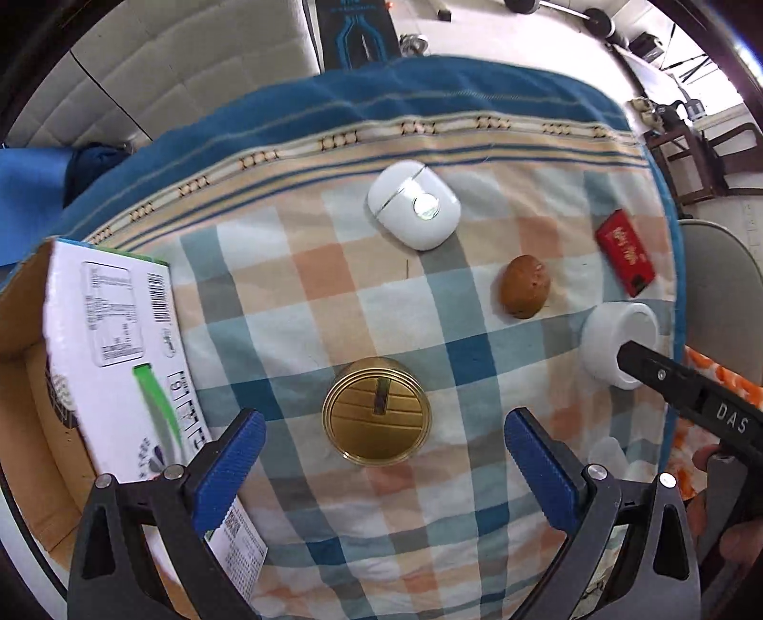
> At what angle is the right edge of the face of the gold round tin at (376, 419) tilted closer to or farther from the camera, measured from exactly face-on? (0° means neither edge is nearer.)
farther by 1°
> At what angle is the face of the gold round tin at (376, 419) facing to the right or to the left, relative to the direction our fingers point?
right by 1°
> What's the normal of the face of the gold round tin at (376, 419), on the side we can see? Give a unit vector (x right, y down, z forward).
x=0.03, y=0.03, z=-1.00
